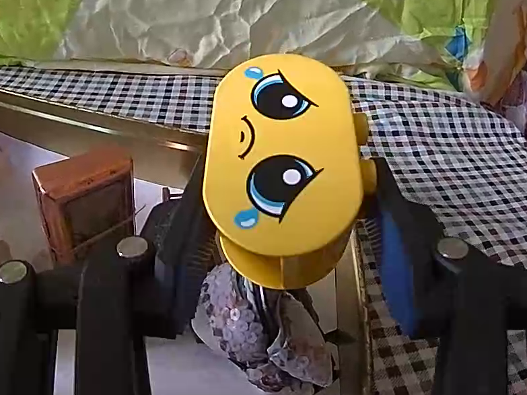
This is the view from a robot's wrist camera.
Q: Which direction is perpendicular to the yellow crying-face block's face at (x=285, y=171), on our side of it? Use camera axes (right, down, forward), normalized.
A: (-0.07, -0.43, -0.90)
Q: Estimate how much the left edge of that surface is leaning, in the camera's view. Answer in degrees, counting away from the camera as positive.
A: 1
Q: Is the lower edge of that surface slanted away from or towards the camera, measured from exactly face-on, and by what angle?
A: towards by 29°
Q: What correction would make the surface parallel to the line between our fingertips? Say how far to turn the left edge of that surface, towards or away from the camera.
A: turn it towards the camera by 1°
